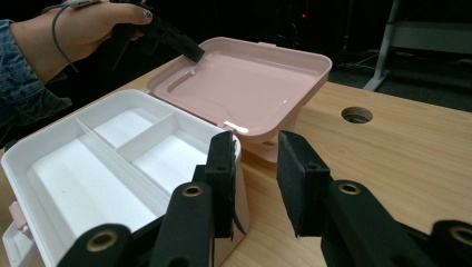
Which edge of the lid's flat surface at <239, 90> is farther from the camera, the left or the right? left
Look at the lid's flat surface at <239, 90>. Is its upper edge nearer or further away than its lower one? further away
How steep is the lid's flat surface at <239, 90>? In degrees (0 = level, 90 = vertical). 6 degrees
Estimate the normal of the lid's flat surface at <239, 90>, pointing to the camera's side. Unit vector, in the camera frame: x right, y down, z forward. [-0.14, -0.69, -0.71]
